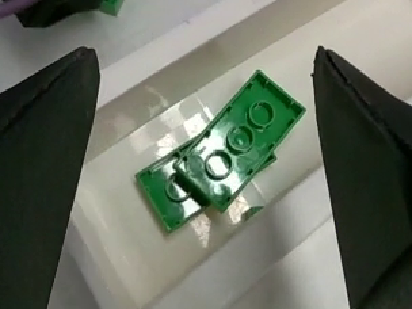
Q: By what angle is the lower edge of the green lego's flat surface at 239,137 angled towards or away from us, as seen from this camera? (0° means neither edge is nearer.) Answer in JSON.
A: {"direction": "towards", "degrees": 13}
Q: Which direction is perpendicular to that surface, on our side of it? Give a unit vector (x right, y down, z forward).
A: [0.09, -0.20, -0.98]
